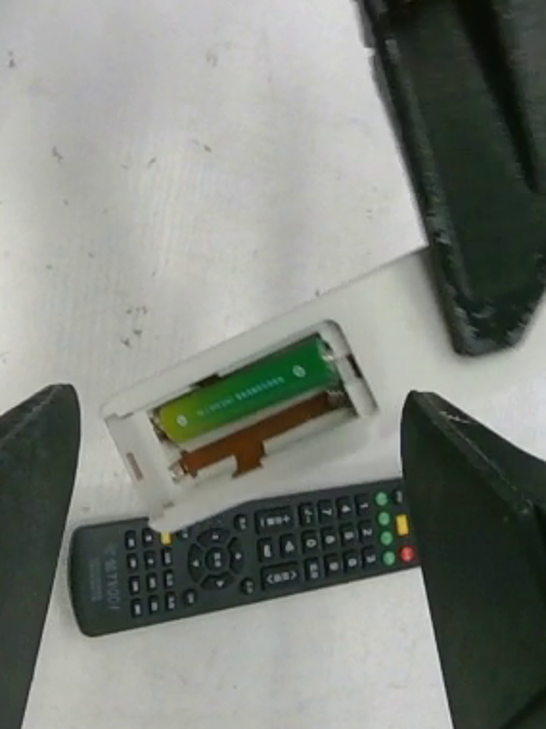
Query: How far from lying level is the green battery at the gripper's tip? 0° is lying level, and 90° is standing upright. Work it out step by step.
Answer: Ends: right (330,357); left (160,429)
Axis, left to right (right, down, forward): [0.88, -0.38, -0.30]
Up: [0.36, -0.11, -0.93]
Result: 39°
